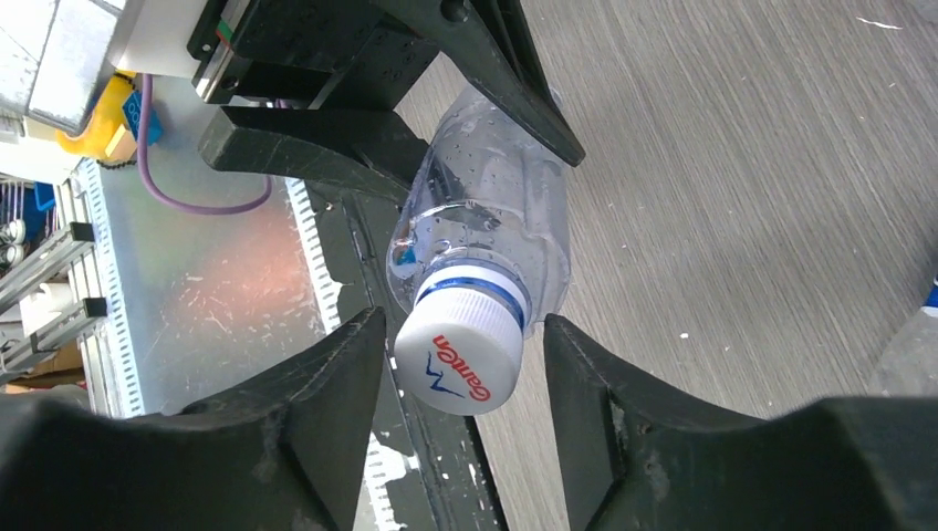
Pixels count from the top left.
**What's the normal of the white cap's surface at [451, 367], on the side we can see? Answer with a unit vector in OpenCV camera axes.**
(-0.20, 0.46, -0.86)

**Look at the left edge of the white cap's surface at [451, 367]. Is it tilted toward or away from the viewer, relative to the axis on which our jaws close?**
away

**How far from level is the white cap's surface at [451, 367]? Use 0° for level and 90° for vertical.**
32°

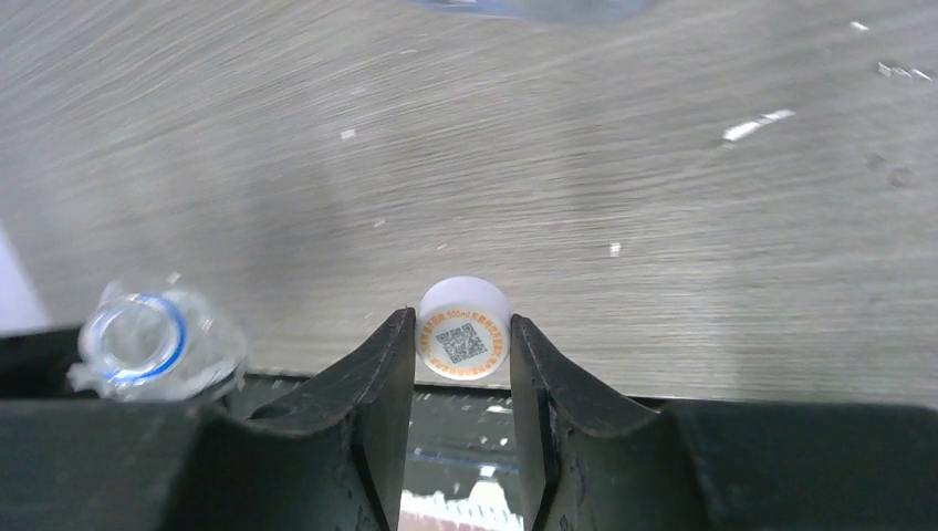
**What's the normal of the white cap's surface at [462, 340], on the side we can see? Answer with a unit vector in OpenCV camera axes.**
(-0.08, 0.37, -0.92)

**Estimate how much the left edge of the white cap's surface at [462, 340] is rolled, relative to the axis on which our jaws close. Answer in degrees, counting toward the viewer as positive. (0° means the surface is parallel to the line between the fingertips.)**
-4

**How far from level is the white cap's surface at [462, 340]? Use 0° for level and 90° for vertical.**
21°

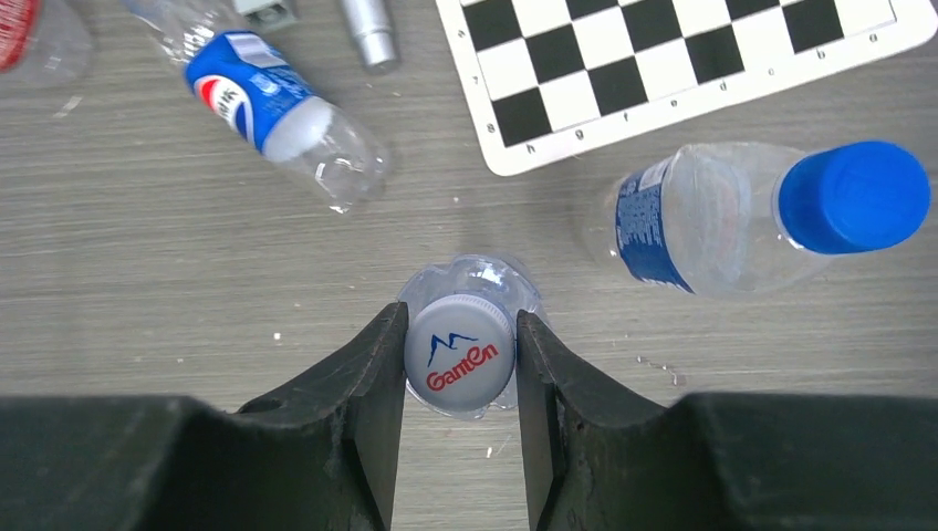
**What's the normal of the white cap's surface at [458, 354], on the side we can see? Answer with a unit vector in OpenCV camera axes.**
(0.04, 0.00, -1.00)

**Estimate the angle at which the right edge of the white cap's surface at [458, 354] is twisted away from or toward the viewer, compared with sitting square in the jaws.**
away by 2°

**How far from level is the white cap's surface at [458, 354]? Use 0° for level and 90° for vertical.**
5°

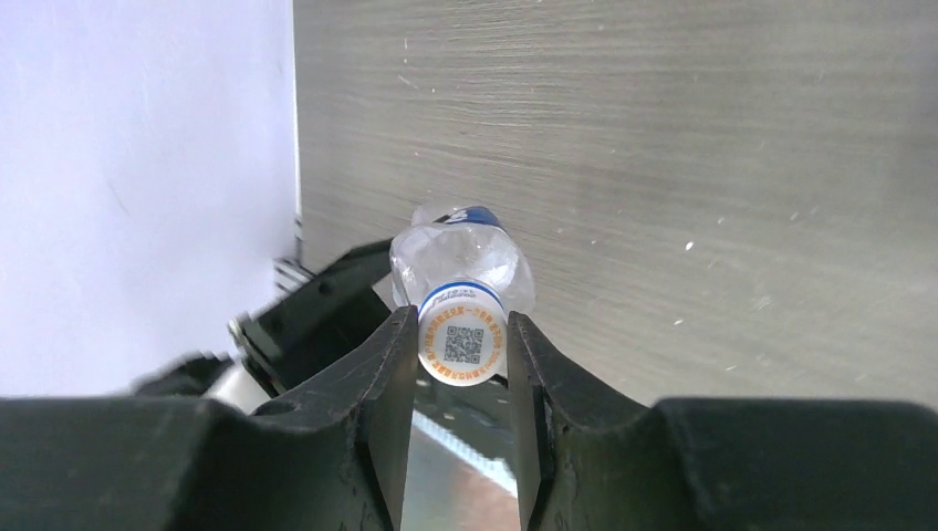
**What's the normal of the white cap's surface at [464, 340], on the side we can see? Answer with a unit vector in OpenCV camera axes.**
(0.04, 0.15, -0.99)

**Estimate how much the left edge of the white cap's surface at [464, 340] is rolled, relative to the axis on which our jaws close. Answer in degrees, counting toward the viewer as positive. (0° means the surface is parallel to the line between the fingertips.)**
2

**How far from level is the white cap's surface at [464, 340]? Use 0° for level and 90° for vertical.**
45°

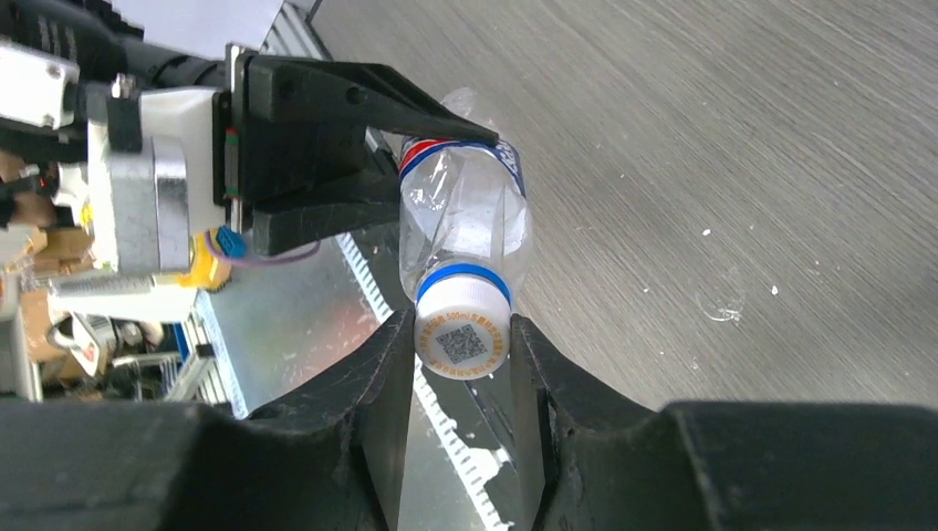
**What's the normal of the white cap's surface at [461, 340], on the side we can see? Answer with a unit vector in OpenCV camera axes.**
(-0.06, 0.48, -0.87)

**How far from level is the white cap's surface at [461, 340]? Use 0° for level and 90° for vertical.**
45°

